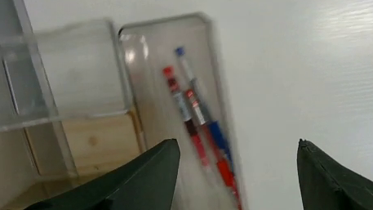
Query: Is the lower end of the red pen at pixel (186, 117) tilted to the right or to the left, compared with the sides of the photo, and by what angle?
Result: 22° right
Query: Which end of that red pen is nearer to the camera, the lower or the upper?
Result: upper
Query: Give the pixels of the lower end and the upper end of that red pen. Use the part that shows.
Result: (207, 166) and (166, 67)
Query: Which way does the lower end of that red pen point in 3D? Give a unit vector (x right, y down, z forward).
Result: x=0.37, y=0.92, z=0.13
